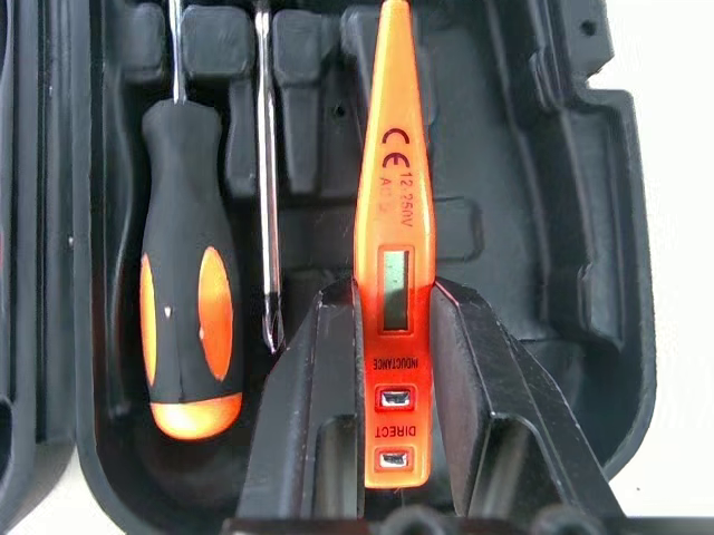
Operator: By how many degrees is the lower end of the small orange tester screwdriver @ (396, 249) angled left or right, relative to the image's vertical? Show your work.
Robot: Ends: lower (396, 488); upper (395, 0)
Result: 0°.
